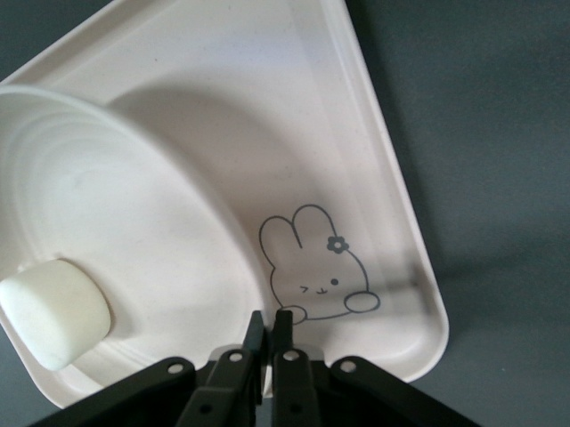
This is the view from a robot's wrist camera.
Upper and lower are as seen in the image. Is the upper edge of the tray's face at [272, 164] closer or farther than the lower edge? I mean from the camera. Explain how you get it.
Normal (right, down, forward): x=-0.30, y=0.27, z=-0.92
Result: Closer.
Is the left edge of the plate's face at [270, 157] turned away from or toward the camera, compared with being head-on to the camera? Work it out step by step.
Normal (right, down, forward): x=-0.30, y=0.27, z=-0.92
Result: Away.
